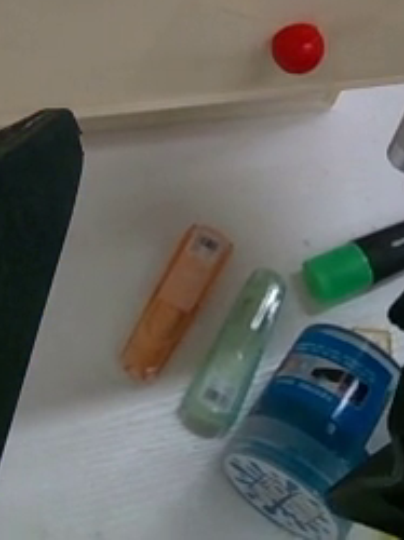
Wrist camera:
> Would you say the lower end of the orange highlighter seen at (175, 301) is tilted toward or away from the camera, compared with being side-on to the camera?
toward the camera
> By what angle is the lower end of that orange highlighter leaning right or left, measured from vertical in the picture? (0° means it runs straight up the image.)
29 degrees left
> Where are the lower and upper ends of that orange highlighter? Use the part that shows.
(132, 377) and (215, 230)
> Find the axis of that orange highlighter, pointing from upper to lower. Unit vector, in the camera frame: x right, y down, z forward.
x=-0.44, y=0.81, z=-0.40
